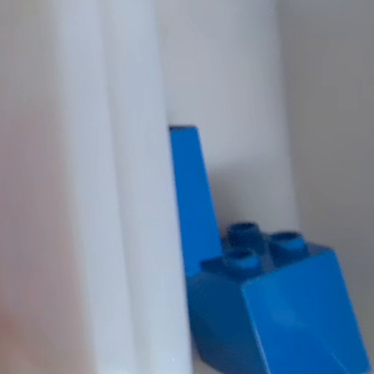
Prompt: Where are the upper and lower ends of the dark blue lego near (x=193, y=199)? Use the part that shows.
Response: (x=183, y=125) and (x=204, y=276)

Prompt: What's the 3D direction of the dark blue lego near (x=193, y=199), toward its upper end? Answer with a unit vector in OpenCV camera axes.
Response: (-0.10, -0.98, -0.17)

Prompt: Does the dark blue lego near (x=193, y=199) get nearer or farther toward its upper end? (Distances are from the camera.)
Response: Nearer.

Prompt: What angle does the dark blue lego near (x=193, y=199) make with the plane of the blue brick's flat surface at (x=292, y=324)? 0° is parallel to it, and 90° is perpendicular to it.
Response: 0°.

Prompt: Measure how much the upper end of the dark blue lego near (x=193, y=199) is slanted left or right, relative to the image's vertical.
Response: 8° left.

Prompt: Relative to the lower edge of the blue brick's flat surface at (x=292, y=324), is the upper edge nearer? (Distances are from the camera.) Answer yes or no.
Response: Yes.

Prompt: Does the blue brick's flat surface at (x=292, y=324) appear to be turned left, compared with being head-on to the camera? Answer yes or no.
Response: No.

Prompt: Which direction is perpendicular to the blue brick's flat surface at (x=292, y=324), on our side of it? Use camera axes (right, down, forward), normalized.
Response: (0.57, 0.08, -0.81)

